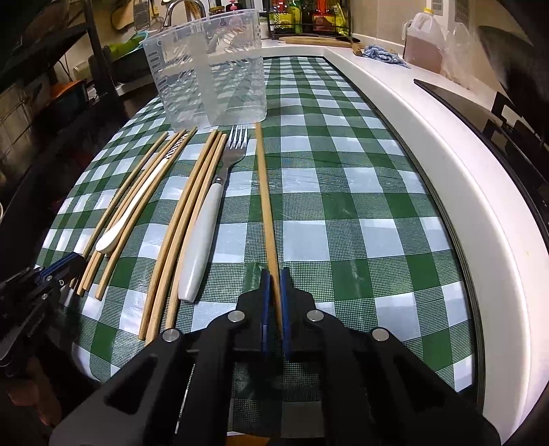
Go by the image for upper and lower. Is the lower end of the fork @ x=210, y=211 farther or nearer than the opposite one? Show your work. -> Ends: lower x=184, y=300; upper x=244, y=125
Axis, upper to lower (right, down, forward): x=-0.06, y=0.77, z=-0.63
Result: nearer
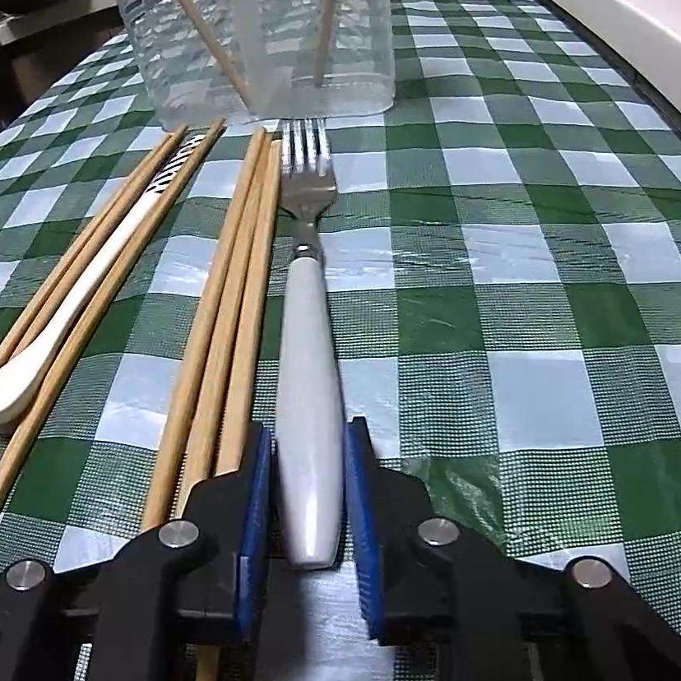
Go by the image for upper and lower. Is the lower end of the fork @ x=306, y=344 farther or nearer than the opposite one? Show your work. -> Ends: lower x=307, y=568; upper x=306, y=119
Axis, upper to lower (right, down, forward): x=0.05, y=0.75, z=-0.66
Result: nearer
